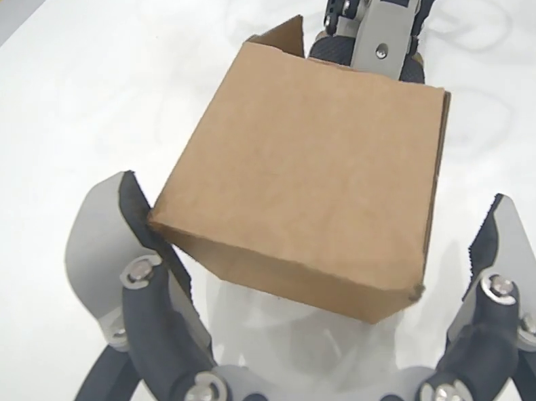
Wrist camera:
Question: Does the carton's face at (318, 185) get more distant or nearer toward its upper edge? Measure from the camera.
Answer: more distant

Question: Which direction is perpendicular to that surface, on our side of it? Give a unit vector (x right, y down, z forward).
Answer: [-0.15, -0.44, -0.89]

